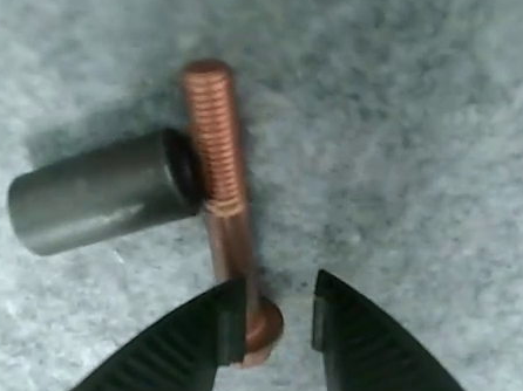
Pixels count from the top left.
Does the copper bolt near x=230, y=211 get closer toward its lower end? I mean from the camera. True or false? false
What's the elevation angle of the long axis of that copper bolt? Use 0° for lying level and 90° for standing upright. 1°
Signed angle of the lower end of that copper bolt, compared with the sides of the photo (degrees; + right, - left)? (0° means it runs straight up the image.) 13
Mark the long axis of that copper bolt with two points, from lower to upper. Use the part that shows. x=265, y=362 and x=196, y=60
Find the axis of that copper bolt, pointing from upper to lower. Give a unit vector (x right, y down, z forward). [0.14, 0.78, 0.61]
